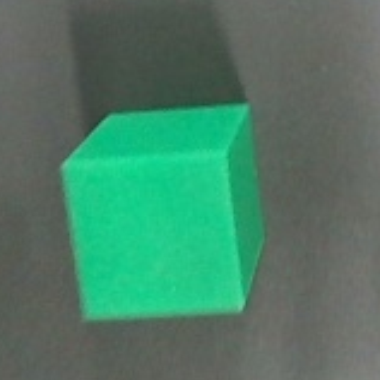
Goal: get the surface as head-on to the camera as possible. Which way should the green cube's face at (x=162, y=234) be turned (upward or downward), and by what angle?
turn it 19 degrees up

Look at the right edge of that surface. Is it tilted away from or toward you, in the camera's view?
toward

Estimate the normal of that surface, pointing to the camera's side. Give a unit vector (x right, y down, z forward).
x=-0.16, y=0.28, z=-0.95

